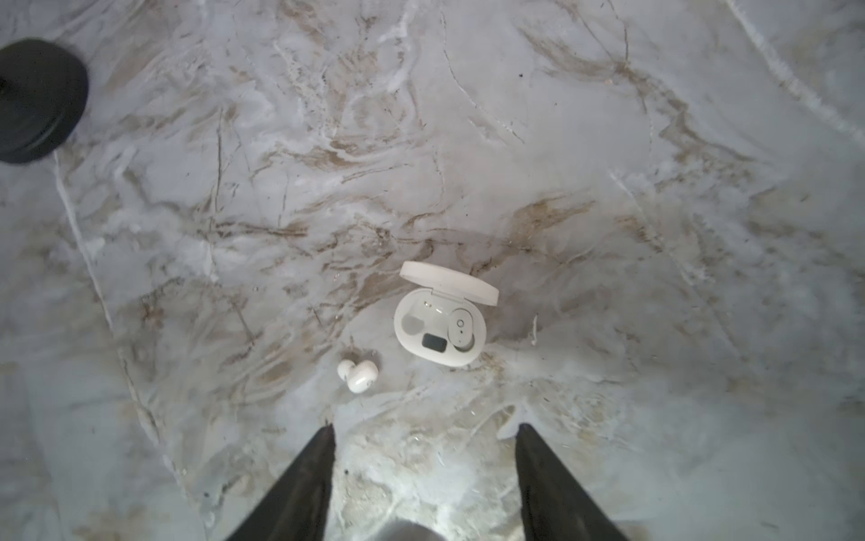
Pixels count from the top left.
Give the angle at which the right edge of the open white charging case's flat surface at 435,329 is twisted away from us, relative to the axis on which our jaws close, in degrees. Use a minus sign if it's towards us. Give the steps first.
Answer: Normal (right, down, forward): [-0.16, -0.13, -0.98]
Line between the fingertips: [1.00, 0.00, 0.03]
Result: -11
